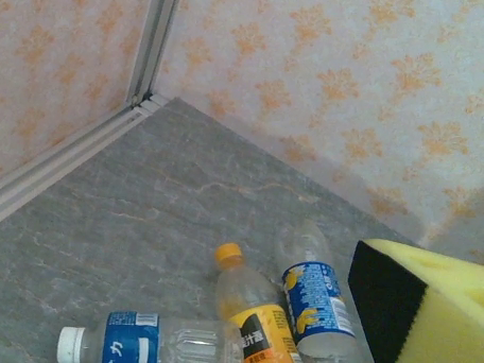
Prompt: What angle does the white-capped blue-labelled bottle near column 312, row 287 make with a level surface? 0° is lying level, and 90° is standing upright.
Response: 1 deg.

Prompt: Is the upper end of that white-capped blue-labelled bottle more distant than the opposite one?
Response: Yes.

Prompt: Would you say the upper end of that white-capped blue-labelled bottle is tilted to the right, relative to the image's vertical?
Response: No.

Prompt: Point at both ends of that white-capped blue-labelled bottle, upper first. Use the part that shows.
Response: column 298, row 221 and column 329, row 361

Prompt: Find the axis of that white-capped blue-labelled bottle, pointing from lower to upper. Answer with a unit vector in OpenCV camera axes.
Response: [-0.05, -0.71, 0.71]

